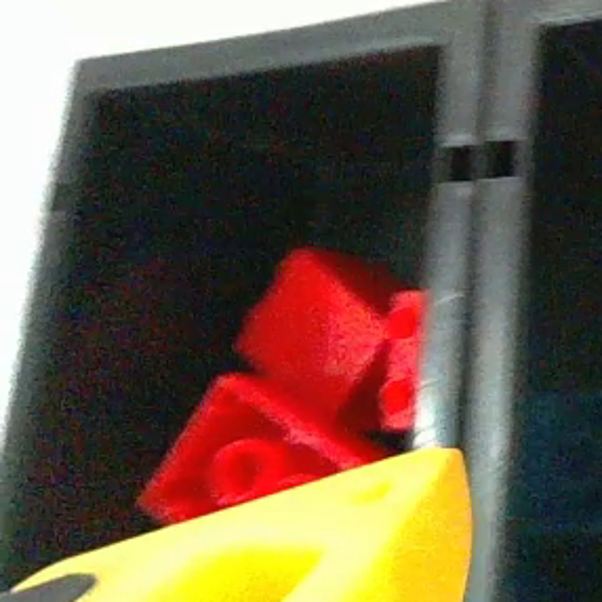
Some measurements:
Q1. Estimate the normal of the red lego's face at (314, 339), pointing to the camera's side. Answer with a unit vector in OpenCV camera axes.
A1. (-0.68, -0.14, -0.72)

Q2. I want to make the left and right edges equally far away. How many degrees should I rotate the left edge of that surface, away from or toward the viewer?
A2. turn it toward the viewer by 43 degrees

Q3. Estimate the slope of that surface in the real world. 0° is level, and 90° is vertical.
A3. 1 degree

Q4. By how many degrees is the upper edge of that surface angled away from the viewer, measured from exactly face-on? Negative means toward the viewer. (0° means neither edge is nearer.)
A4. 8

